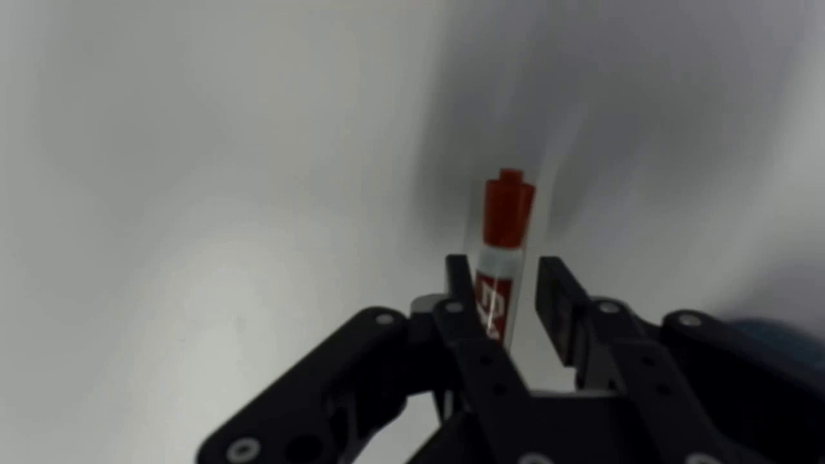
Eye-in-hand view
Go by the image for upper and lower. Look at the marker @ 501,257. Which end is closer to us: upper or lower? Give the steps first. Ends: upper 508,169; lower 493,345
Axis, lower to upper (right, down, forward): [0.04, -0.97, -0.24]
Result: upper
